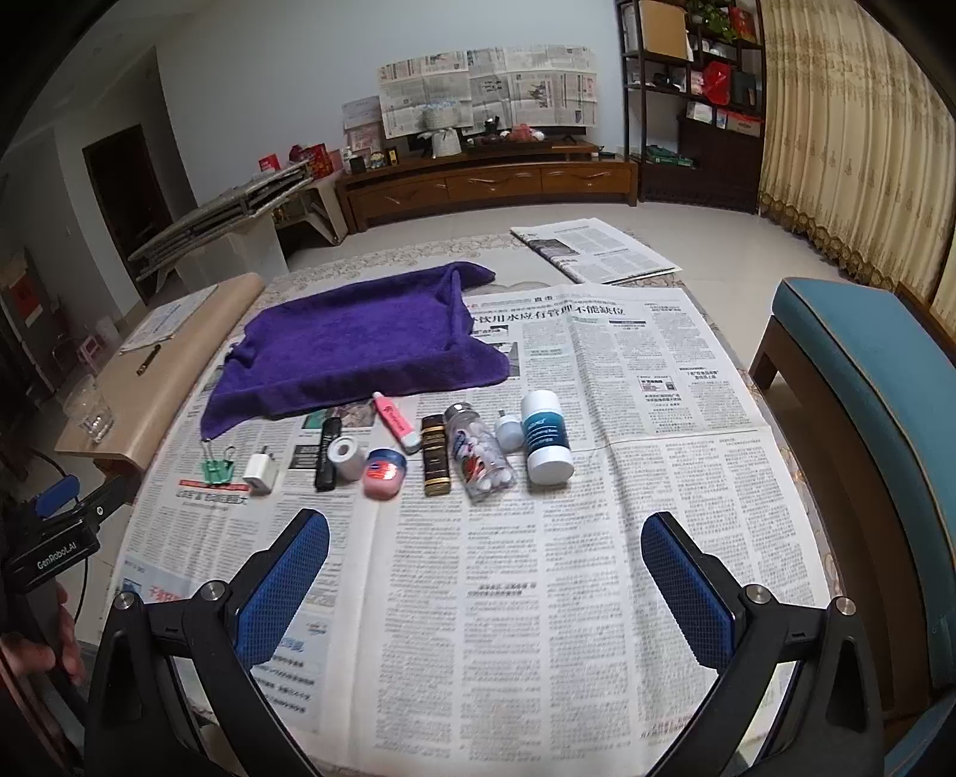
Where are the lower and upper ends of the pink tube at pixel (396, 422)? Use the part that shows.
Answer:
(418, 451) and (374, 393)
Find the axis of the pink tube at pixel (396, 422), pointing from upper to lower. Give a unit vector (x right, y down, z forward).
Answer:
(0.58, 0.53, -0.62)
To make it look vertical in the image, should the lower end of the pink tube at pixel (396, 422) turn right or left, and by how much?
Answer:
turn it left by 37 degrees
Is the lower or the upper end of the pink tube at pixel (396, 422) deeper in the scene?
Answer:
the upper end
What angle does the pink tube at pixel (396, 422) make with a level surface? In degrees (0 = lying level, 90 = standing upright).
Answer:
1 degree
